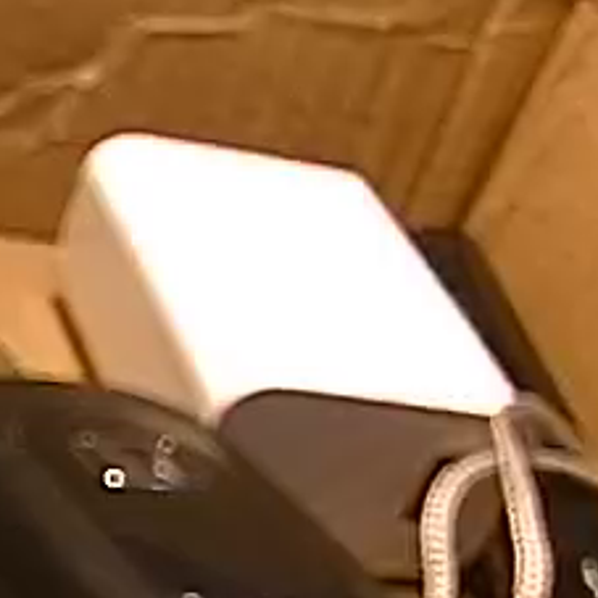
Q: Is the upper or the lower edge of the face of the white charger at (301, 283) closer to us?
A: The lower edge
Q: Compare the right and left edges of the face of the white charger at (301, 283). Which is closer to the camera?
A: The left edge
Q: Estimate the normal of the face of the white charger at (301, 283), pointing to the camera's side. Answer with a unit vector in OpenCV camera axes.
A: [0.34, -0.80, -0.49]
